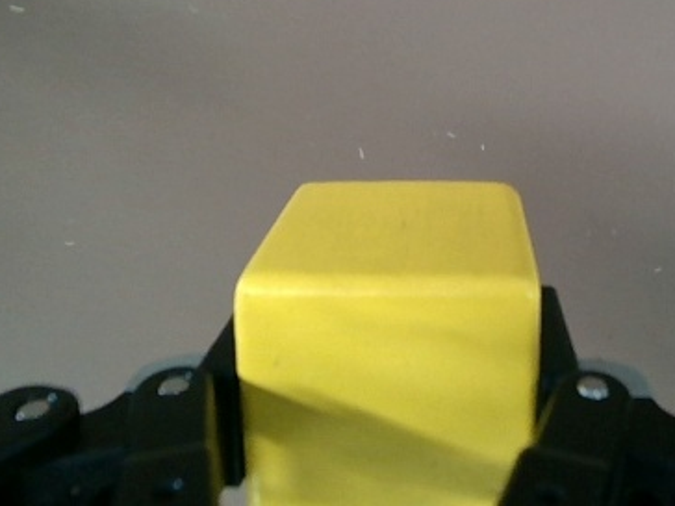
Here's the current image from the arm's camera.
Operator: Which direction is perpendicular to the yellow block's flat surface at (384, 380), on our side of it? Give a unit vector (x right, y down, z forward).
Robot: [-0.13, 0.41, -0.90]
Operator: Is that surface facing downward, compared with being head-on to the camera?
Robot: yep
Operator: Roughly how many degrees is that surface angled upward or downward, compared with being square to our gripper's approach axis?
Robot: 3° downward
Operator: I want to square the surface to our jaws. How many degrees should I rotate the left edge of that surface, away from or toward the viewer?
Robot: turn it 1° away from the viewer
